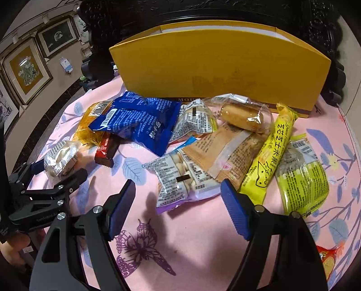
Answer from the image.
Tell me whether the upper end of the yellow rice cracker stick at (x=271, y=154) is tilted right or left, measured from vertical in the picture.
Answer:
Right.
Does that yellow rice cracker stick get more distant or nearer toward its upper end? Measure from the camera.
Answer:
More distant.
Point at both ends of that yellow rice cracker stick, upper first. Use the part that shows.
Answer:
(x=289, y=106) and (x=246, y=199)
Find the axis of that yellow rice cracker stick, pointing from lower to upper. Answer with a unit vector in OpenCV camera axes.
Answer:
(0.65, -0.73, 0.23)
